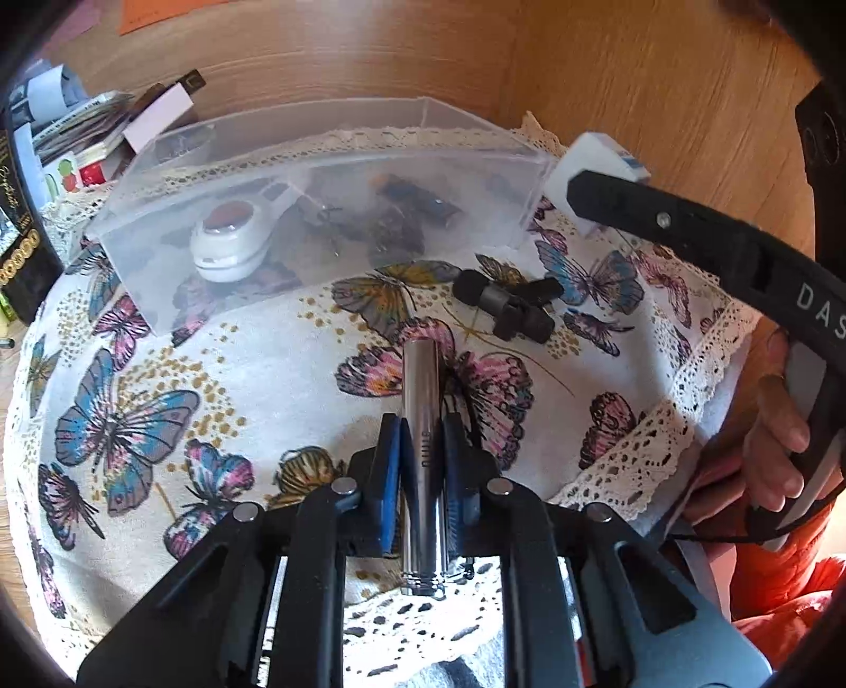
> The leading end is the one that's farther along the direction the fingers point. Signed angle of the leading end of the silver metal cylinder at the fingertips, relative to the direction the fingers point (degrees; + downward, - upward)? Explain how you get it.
Ends: upper column 420, row 339; lower column 426, row 597
Axis, lower to upper (right, down, forward): [-0.02, -0.76, 0.65]
Fingers: [-0.01, -0.27, 0.96]
Result: -34
